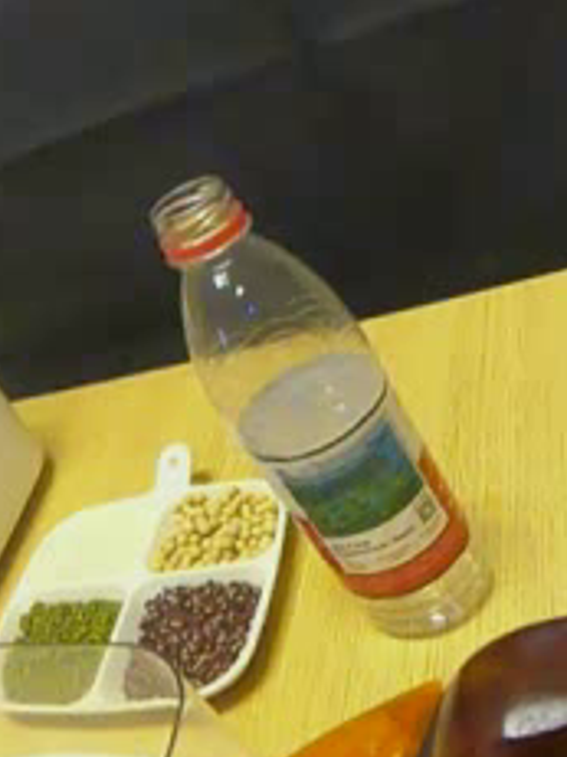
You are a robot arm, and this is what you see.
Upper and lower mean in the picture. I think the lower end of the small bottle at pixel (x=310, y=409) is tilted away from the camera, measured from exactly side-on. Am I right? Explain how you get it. Ends: lower (x=452, y=628); upper (x=180, y=185)
Axis, upper to lower (right, down, forward): (0.44, 0.83, 0.35)
Result: yes
